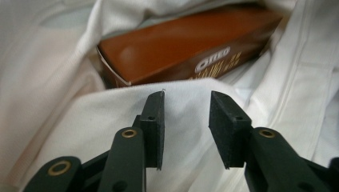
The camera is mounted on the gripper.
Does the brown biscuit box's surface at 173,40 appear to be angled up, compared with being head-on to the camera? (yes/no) Yes.
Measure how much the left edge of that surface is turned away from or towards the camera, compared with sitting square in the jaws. Towards by 7 deg.
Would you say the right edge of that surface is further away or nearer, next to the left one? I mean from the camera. Further away.
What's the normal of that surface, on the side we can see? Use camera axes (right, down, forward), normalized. (0.11, -0.61, -0.79)
